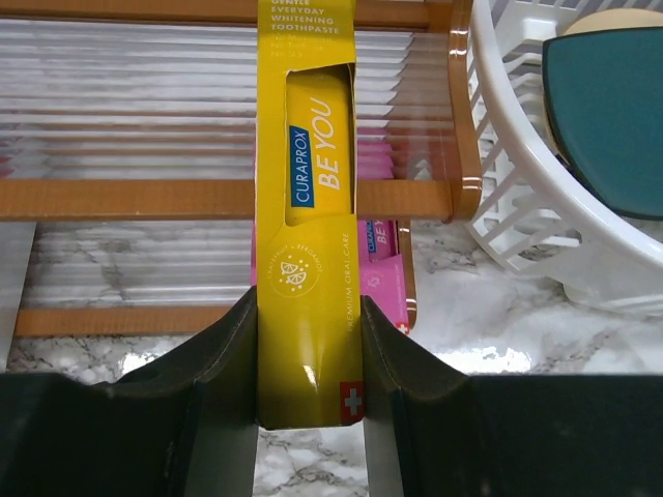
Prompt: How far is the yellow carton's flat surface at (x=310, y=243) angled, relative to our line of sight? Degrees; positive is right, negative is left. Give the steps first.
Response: Normal (right, down, forward): x=0.13, y=-0.27, z=-0.95
Result: 5

